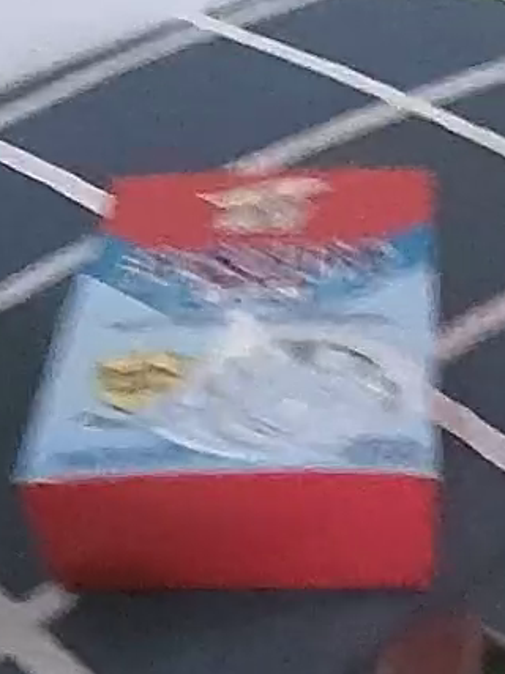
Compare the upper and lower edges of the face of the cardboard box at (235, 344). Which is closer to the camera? The lower edge.
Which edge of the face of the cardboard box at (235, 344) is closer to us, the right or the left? The right edge.
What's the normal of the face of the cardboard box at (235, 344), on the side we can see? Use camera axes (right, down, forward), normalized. [-0.09, -0.78, -0.63]
